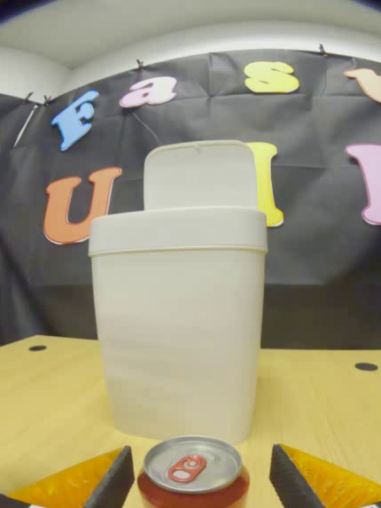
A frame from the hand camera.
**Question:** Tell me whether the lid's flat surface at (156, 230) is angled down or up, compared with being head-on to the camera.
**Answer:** up

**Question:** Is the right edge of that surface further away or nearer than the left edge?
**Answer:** nearer

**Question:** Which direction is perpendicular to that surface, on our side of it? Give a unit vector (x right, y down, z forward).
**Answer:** (-0.19, -0.08, -0.98)

